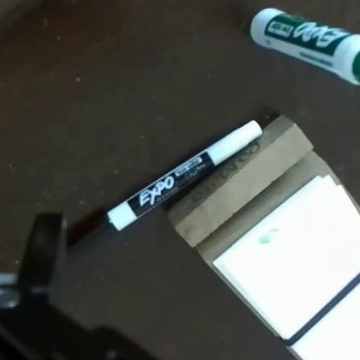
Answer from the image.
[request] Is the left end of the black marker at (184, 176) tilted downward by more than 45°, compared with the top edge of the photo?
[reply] no
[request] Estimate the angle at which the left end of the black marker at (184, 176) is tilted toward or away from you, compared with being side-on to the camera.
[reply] 1° toward me
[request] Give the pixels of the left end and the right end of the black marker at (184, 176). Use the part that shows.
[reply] (109, 225) and (260, 125)
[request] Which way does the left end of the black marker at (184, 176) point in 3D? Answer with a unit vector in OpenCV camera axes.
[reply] (-0.83, 0.55, 0.00)
